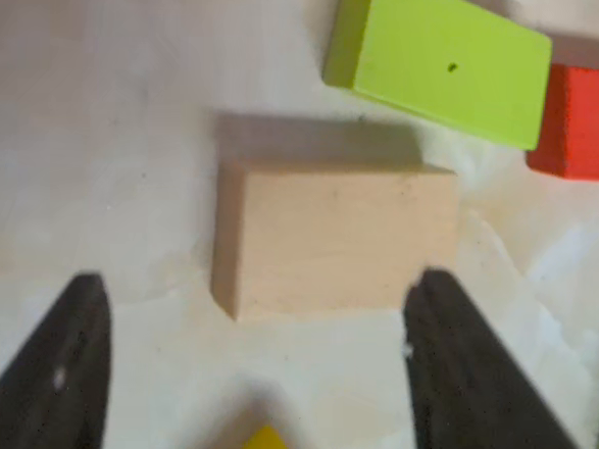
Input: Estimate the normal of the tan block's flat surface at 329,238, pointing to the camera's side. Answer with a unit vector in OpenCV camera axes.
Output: x=0.46, y=0.23, z=-0.86
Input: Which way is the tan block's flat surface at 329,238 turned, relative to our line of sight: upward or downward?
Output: down
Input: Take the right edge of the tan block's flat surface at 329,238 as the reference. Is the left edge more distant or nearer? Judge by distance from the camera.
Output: nearer
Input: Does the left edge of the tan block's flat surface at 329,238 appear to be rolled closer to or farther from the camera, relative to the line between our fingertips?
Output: closer
